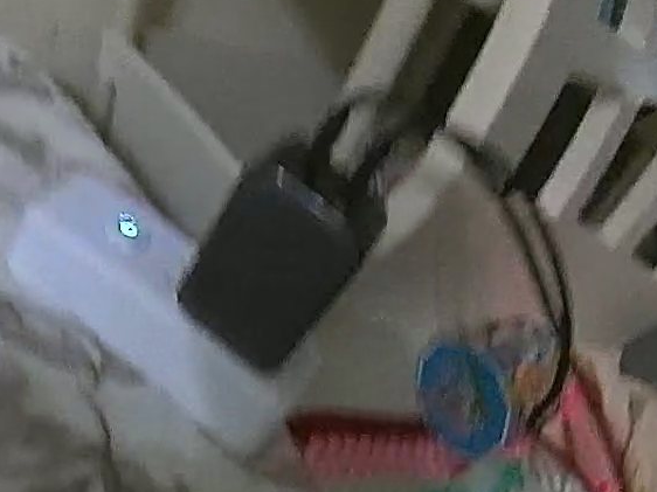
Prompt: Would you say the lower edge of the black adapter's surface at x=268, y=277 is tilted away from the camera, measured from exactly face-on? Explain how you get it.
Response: Normal (right, down, forward): [-0.31, 0.38, -0.87]
Result: yes

